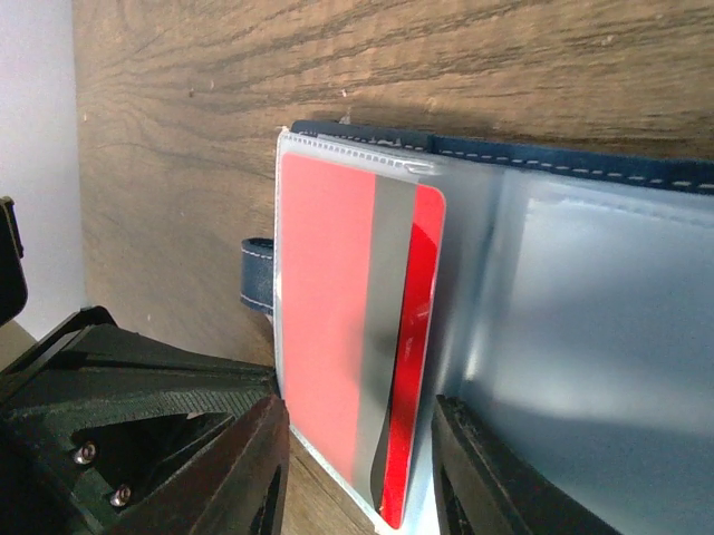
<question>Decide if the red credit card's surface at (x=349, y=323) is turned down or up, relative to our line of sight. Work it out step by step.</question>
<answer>Normal (right, down, forward): [-0.76, 0.19, -0.62]
Result: down</answer>
